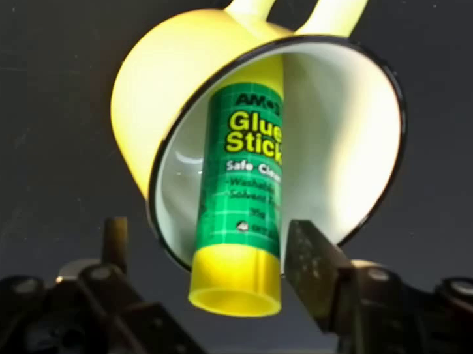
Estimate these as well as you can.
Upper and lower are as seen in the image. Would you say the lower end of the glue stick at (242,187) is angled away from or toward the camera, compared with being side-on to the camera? toward
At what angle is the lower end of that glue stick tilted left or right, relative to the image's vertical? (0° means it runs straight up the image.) left by 3 deg
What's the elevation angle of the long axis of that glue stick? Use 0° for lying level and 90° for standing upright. 47 deg
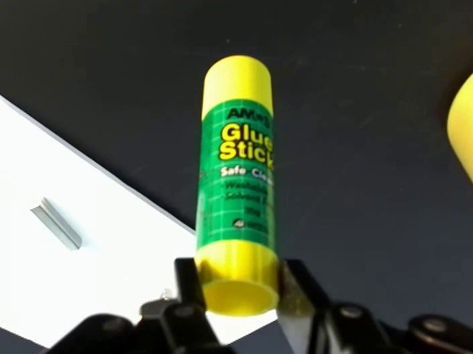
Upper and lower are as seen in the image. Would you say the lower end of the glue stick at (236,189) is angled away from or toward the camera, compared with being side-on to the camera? toward
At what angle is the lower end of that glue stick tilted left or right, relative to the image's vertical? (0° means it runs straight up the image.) right by 2 deg
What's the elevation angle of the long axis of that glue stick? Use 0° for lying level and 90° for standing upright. 74 deg
